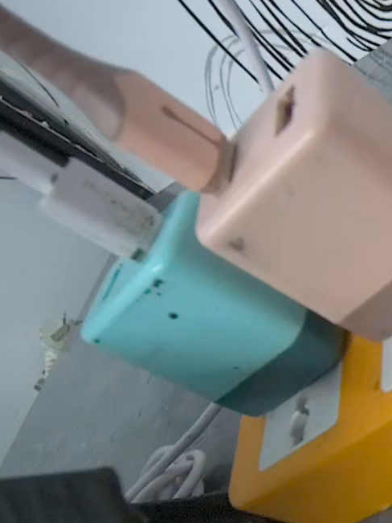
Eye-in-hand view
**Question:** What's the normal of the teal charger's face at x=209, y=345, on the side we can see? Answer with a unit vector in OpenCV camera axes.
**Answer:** [-0.25, 0.67, -0.70]

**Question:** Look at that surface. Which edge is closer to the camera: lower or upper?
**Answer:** Upper

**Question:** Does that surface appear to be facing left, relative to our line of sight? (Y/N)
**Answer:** Y

